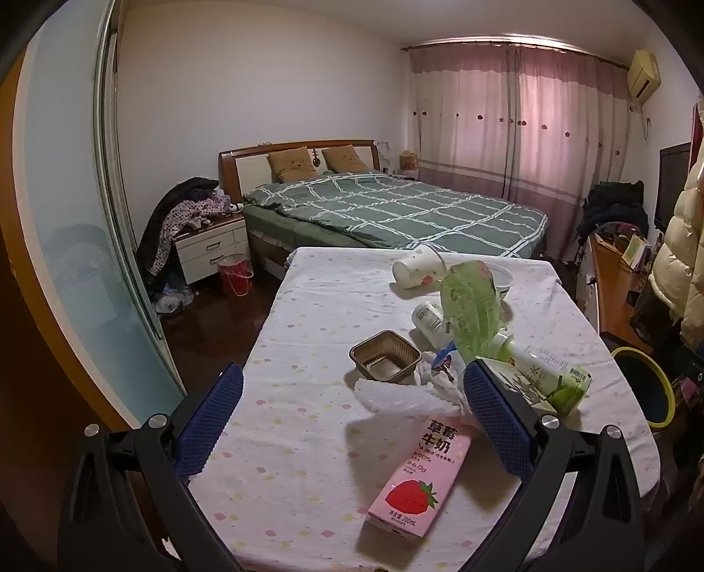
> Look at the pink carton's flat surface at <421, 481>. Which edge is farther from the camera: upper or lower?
Upper
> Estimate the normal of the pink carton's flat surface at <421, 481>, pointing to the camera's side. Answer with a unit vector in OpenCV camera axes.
x=0.02, y=-0.87, z=-0.49
